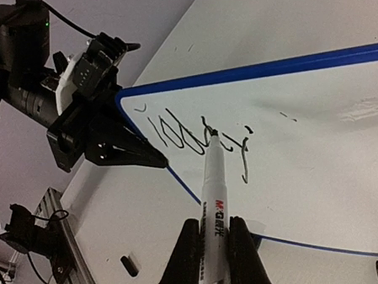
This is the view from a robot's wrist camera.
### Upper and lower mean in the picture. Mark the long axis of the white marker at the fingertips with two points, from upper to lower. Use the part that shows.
(215, 130) and (213, 283)

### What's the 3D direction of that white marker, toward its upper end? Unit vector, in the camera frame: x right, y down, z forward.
x=0.08, y=-0.60, z=0.80

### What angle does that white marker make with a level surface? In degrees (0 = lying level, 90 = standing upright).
16 deg.

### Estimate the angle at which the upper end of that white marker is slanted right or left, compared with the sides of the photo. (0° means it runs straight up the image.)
Right by 1 deg.

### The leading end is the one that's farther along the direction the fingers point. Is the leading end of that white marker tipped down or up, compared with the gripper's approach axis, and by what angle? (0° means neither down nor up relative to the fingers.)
Down by 1 deg.

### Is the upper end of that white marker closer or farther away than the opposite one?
Farther away.

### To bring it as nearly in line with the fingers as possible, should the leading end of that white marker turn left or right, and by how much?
0 deg.

